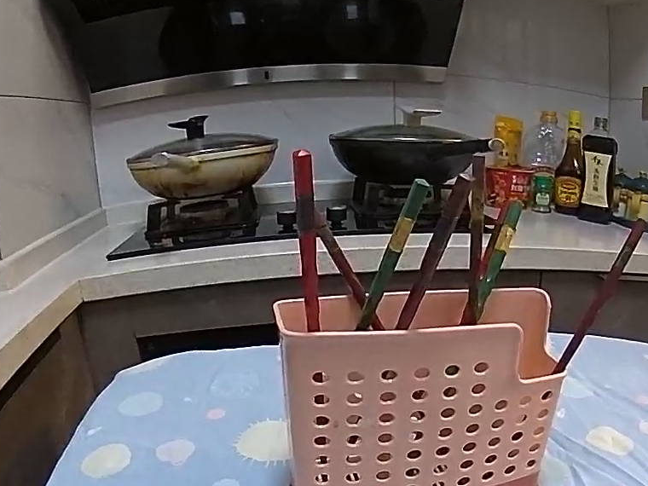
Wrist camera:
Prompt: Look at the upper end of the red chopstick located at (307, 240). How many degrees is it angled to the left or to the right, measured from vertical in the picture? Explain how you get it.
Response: Ends: upper (301, 149); lower (313, 331)
Result: 4° left

